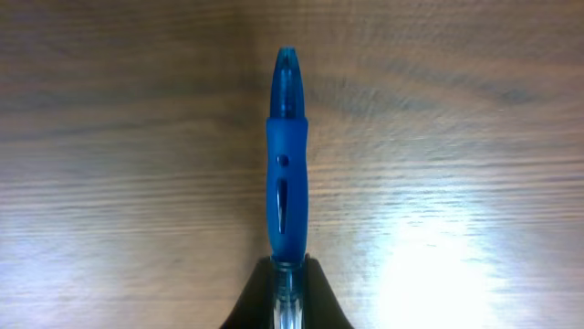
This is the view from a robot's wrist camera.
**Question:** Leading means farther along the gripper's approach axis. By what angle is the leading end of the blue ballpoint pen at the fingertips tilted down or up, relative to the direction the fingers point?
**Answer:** 70° up.

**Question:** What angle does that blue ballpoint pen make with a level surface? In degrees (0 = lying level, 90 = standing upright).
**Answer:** 12°.

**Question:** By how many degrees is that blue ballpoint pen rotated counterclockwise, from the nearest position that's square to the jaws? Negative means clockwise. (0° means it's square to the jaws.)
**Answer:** 0

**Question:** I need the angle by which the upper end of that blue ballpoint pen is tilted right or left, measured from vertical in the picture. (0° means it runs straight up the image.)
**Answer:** 0°.

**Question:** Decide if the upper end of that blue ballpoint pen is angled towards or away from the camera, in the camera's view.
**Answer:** Towards.

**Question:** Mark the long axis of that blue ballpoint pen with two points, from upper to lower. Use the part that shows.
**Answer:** (288, 47) and (286, 328)

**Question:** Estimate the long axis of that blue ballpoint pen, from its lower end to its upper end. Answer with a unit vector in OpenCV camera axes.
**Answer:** x=0.01, y=-1.00, z=-0.08

